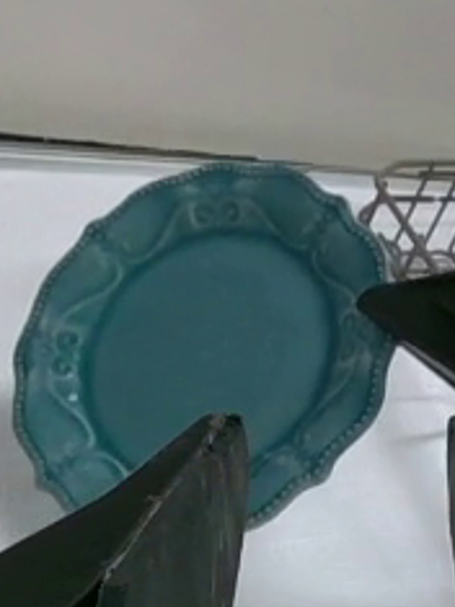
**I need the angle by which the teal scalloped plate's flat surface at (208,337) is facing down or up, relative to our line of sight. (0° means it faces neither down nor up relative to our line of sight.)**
up by 14°

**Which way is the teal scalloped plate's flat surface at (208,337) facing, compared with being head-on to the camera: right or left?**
left

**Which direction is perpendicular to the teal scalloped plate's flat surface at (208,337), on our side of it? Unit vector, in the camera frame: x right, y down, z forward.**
(-0.28, -0.26, -0.92)

